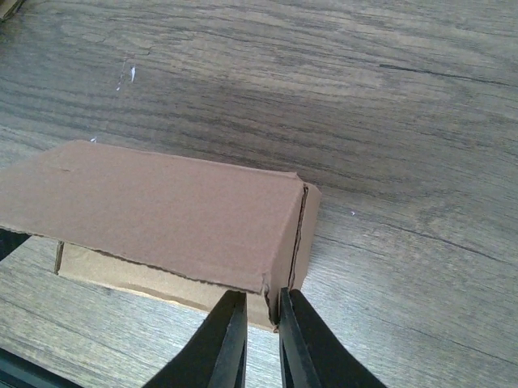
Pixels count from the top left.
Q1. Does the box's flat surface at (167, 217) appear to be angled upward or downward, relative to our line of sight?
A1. up

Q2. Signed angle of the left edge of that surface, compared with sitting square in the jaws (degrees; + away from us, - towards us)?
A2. -3

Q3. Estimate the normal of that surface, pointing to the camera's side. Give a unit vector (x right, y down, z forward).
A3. (0.04, -0.83, -0.56)

